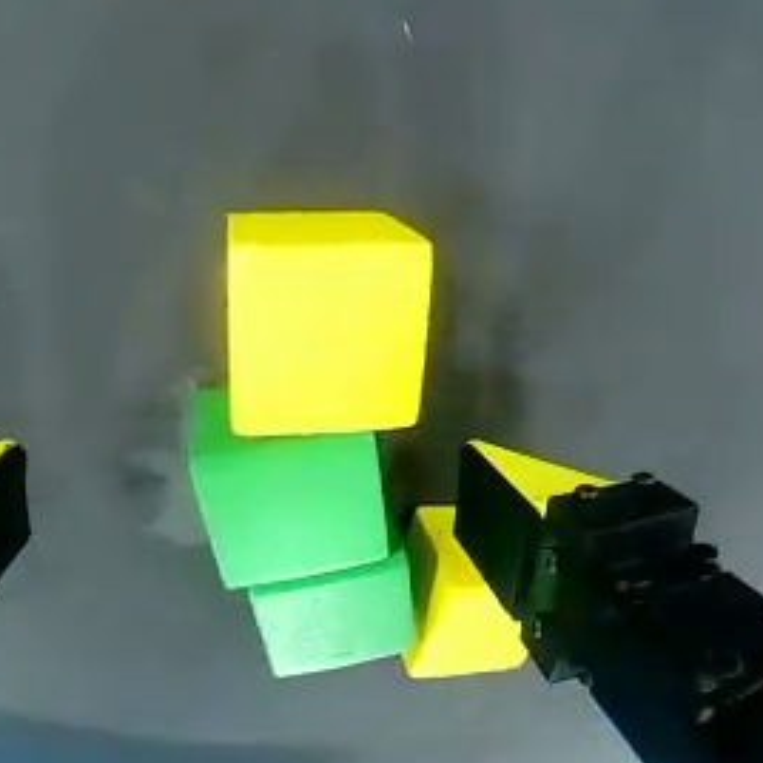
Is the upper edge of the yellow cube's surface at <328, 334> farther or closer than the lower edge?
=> Closer.
